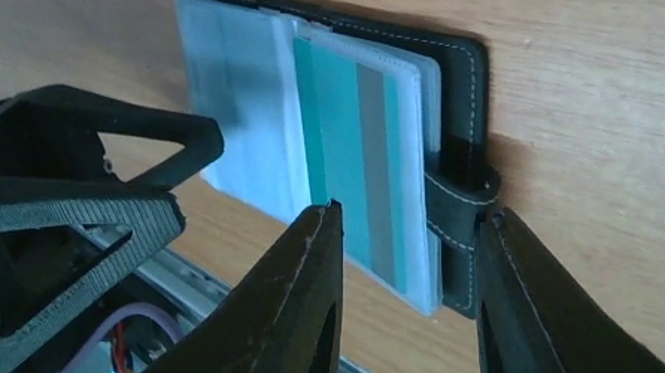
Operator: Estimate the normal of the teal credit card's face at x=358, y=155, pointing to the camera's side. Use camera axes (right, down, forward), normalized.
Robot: x=-0.76, y=0.42, z=-0.49
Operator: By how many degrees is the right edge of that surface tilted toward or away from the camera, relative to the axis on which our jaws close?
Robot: toward the camera by 43 deg
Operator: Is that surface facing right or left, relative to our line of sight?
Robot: left
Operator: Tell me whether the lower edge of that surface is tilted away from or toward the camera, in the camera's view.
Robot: away from the camera
